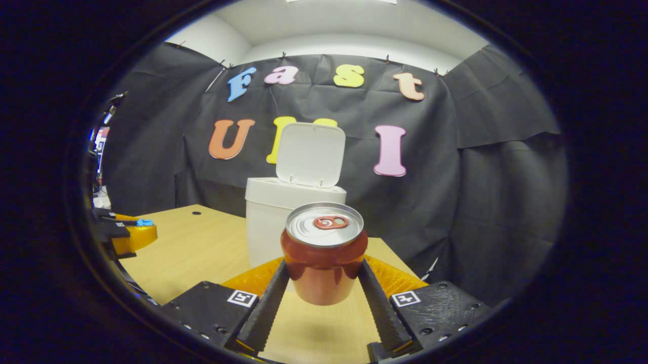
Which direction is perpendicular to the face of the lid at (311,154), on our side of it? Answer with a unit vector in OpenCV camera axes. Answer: (-0.01, 0.10, -1.00)
